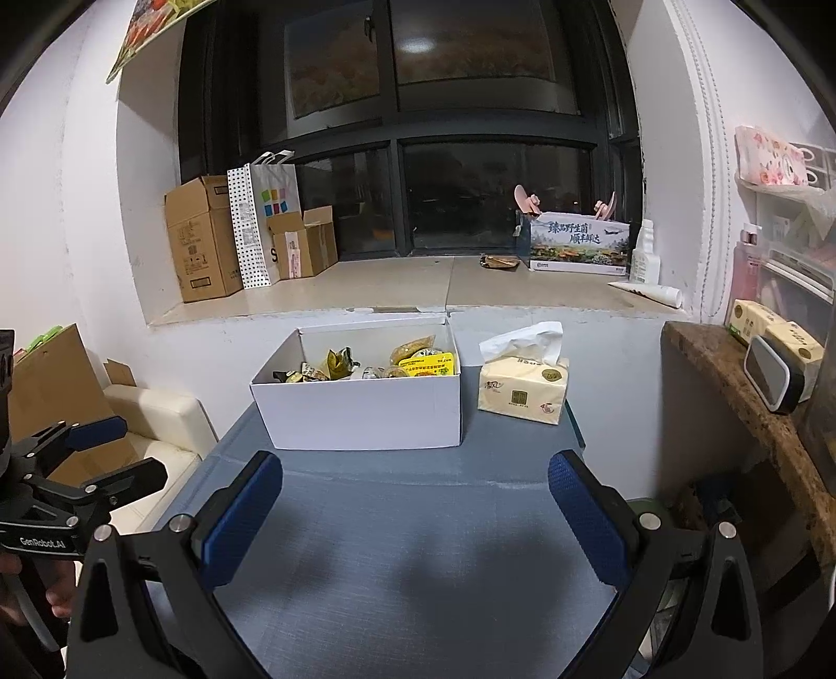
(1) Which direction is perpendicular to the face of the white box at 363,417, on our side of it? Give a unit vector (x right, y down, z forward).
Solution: x=0.01, y=0.42, z=-0.91
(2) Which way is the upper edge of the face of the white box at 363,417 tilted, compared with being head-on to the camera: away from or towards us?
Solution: towards
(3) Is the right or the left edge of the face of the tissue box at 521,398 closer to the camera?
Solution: right
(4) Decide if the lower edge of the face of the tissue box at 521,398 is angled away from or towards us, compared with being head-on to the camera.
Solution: away
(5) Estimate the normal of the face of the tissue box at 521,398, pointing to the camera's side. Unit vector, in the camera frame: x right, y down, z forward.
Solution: x=-0.45, y=0.39, z=-0.80
